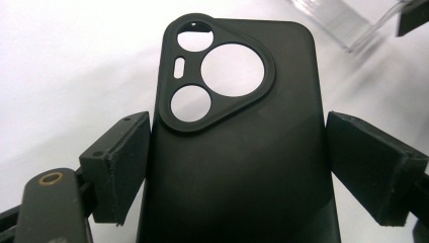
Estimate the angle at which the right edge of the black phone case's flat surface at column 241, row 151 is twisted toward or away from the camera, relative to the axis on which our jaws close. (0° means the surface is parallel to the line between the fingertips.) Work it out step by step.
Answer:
Normal (right, down, forward): x=0.00, y=-0.25, z=-0.97
Line between the fingertips: x=1.00, y=0.00, z=0.00
Result: 0 degrees
